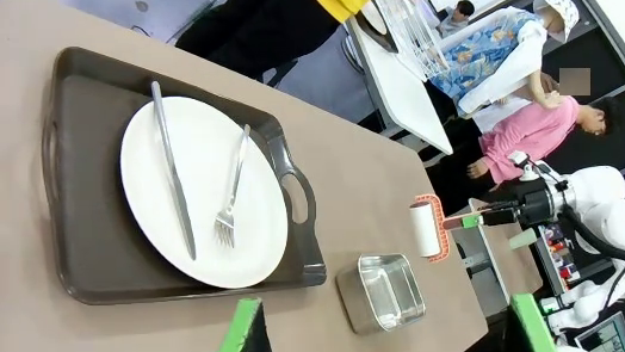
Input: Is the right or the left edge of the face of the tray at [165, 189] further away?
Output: the right edge
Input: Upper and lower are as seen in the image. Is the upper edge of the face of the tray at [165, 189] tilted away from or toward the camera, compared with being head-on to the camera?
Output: away from the camera
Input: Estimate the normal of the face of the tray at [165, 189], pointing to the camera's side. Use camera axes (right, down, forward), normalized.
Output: [0.70, -0.45, -0.56]
